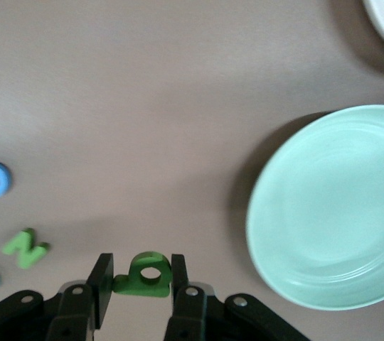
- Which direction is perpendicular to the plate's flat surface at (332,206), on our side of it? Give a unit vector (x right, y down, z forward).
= (0.19, 0.22, -0.96)
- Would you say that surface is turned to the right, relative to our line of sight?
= Yes.
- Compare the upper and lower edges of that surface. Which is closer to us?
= Upper.
